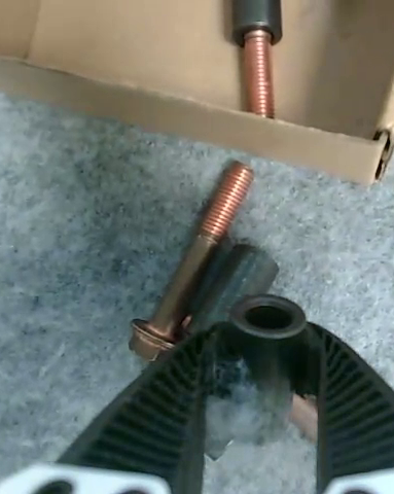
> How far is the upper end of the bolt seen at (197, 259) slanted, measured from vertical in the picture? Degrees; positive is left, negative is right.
-27
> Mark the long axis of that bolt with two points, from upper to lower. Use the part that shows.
(244, 164) and (146, 359)
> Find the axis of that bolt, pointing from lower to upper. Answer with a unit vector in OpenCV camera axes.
(0.44, -0.90, 0.01)
